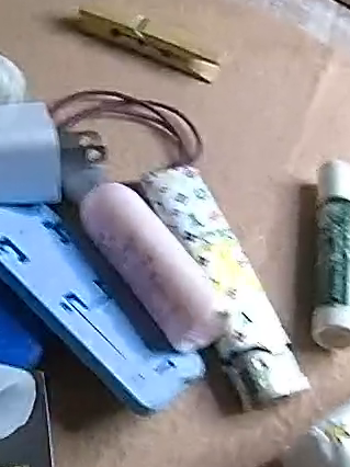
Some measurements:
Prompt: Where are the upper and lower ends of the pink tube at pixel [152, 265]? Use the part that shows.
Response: [92, 189] and [210, 344]

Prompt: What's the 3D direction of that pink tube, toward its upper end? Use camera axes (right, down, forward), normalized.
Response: (-0.58, -0.72, 0.38)

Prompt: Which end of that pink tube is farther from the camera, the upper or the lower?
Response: Upper.

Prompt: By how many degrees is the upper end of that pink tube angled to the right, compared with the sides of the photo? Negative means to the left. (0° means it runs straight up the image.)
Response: -37

